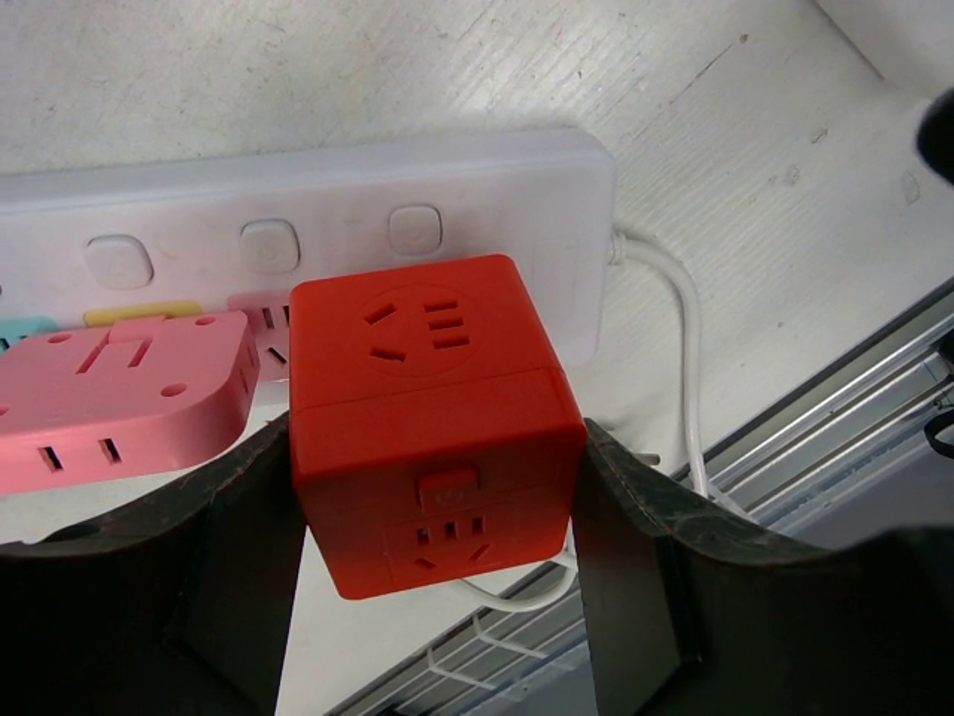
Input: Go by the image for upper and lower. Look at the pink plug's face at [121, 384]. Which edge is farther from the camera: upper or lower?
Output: upper
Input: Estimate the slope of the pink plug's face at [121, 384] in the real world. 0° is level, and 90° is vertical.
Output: 85 degrees
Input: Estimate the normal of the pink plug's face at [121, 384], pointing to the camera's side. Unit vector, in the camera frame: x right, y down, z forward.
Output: (-0.03, -0.85, -0.52)
